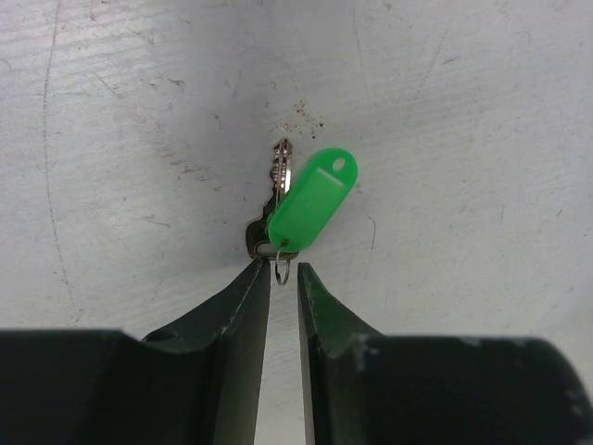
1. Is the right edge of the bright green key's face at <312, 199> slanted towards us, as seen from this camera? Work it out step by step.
Normal (right, down, forward): [0.24, 0.42, -0.88]
Result: Nope
